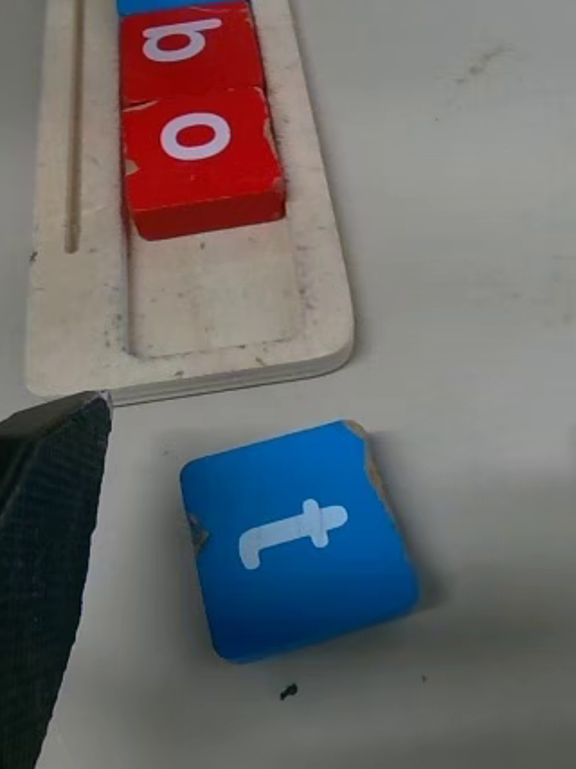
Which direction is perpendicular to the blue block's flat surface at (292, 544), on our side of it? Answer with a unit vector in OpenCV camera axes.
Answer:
x=-0.06, y=-0.44, z=-0.90
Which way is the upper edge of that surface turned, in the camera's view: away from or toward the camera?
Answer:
Away
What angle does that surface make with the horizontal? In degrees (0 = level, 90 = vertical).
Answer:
0 degrees
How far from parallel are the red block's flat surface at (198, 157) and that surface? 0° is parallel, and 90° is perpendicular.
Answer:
1 degree
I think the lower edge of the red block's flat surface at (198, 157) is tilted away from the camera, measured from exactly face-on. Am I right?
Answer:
No
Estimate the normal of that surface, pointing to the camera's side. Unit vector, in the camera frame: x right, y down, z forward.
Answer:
x=-0.04, y=-0.42, z=-0.90
